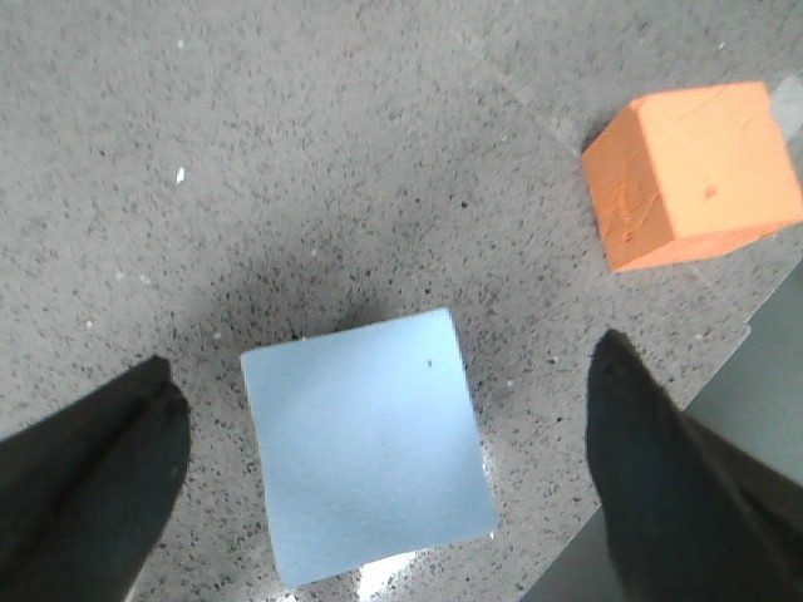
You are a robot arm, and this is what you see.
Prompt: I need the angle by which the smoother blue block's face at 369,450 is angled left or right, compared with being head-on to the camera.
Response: 3 degrees right.

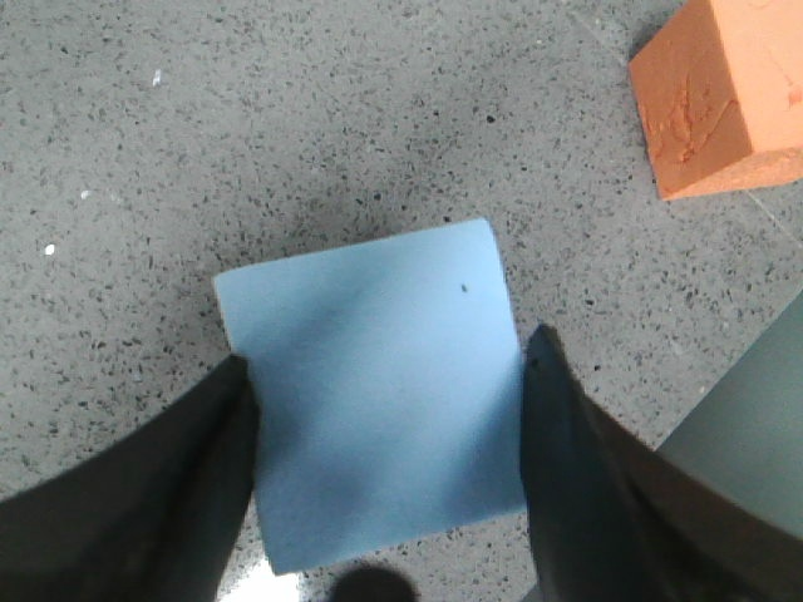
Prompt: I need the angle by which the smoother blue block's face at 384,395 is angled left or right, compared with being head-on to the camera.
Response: 5 degrees right.

